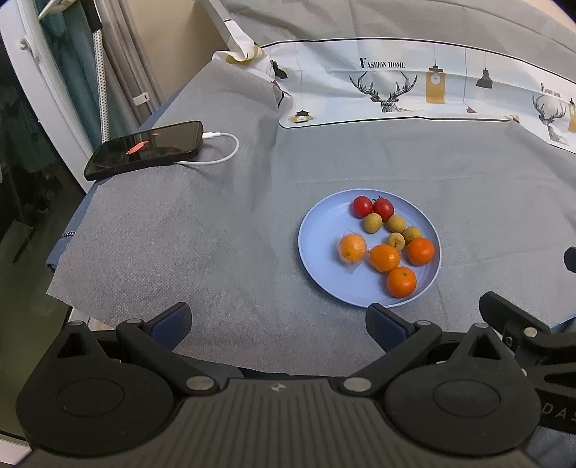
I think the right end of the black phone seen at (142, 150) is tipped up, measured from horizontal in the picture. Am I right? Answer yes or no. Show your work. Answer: Ends: right (204, 137); left (82, 168)
Result: Yes
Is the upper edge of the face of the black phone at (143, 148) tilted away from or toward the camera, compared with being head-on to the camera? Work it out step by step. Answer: Normal (right, down, forward): (0.02, -0.59, -0.81)
Result: Away from the camera
